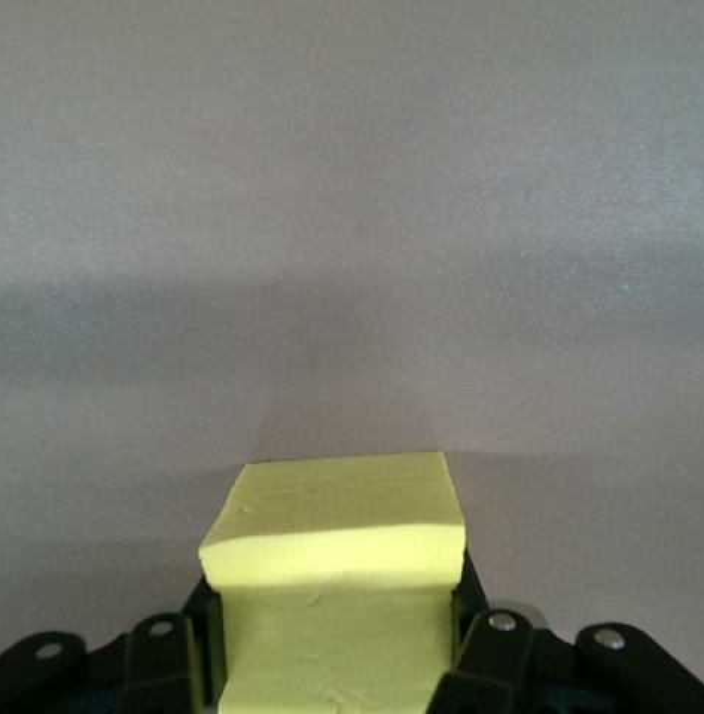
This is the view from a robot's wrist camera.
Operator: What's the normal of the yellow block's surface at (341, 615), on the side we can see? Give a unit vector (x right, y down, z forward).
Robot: (-0.03, -0.06, -1.00)
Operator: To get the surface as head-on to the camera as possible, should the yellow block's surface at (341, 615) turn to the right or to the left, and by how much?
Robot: Turn it 2 degrees to the right
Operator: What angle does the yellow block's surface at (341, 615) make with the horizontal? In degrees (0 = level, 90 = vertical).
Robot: 12 degrees
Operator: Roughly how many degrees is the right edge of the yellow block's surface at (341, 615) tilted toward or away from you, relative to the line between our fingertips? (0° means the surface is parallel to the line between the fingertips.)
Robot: 1 degree away from me
